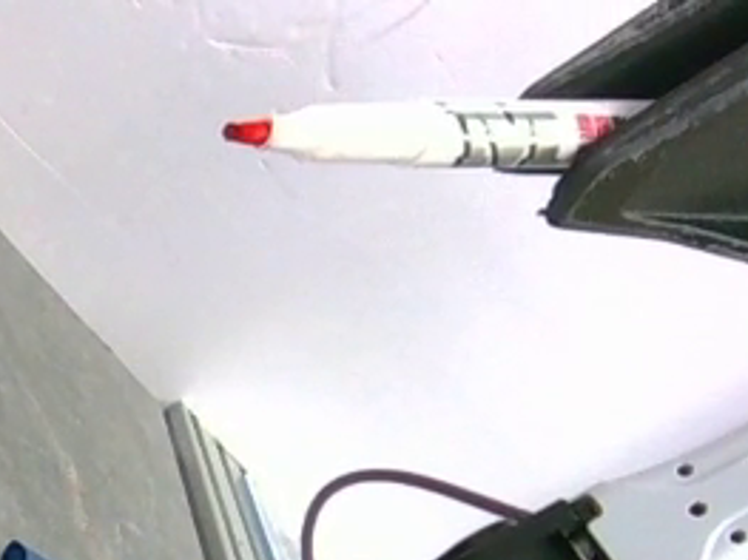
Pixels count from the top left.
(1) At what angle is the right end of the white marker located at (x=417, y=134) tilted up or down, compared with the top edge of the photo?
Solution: 0°
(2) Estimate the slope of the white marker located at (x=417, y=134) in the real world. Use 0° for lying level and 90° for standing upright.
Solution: 34°
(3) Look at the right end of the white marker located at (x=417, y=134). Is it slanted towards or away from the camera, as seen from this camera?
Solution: away from the camera
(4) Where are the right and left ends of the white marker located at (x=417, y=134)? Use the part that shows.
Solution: (x=637, y=133) and (x=222, y=134)
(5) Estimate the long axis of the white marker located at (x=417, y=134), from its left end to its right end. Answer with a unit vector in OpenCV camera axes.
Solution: [0.73, 0.01, 0.68]
